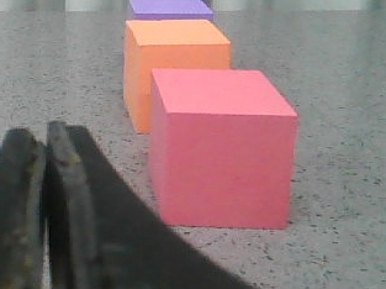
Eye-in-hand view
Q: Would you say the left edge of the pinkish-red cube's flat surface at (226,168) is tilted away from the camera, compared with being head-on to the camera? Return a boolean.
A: false
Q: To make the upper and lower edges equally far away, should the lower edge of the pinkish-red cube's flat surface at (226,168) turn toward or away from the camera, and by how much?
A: turn it 30° toward the camera
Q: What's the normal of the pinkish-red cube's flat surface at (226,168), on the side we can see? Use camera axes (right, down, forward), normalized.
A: x=0.14, y=0.46, z=-0.88
